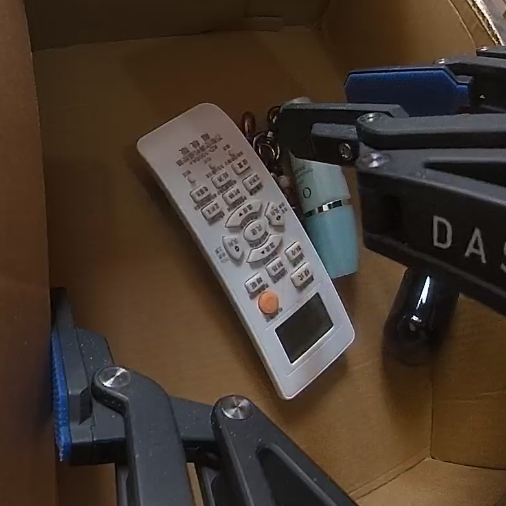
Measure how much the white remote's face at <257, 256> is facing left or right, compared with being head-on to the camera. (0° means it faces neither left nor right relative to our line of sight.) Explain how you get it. Normal (right, down, forward): x=0.40, y=-0.14, z=-0.90
Result: Right by 25°
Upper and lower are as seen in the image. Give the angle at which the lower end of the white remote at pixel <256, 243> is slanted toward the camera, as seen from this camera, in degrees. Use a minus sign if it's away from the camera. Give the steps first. Ends: lower <325, 378>; upper <170, 115>
Axis, upper to lower (right, down, forward): x=0.53, y=0.84, z=0.11
Result: -6
